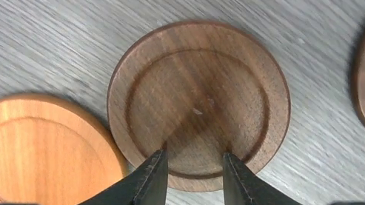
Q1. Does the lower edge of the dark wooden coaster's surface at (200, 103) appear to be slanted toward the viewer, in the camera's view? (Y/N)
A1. N

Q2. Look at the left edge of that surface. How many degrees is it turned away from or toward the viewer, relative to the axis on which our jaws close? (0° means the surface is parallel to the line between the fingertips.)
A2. Away by 1 degree.

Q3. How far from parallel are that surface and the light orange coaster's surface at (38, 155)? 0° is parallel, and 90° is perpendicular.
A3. 2 degrees.

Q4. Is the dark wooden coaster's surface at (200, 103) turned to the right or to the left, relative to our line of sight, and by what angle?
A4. Left by 1 degree.

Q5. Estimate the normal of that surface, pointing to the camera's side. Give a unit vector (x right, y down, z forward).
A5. x=-0.07, y=0.37, z=-0.93

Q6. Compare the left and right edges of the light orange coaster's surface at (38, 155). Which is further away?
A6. Left.

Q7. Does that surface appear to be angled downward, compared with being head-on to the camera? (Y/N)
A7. Y

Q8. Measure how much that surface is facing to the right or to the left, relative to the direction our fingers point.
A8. Left by 3 degrees.

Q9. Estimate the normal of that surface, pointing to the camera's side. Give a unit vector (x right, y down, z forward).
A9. x=-0.09, y=0.35, z=-0.93

